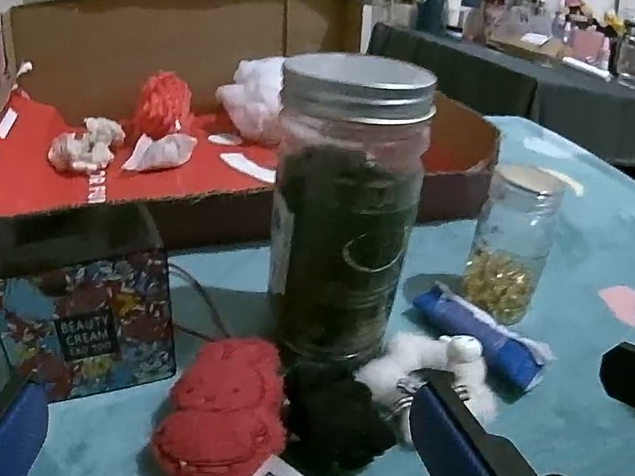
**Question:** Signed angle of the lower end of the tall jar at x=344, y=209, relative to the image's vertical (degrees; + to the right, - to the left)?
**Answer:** -8

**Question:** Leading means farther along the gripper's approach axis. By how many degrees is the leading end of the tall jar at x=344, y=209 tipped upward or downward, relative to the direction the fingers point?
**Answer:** 75° down.

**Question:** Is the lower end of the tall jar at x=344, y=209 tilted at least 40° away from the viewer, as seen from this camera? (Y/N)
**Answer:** N

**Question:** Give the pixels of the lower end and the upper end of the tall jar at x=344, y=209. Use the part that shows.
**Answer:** x=319, y=364 and x=360, y=54

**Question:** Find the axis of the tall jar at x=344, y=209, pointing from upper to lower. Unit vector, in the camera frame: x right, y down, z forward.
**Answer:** [-0.10, 0.87, 0.48]

